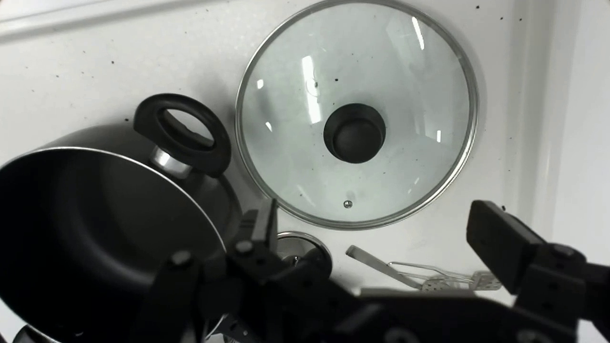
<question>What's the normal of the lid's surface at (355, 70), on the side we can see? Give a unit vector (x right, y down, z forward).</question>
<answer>[-0.06, 0.39, -0.92]</answer>
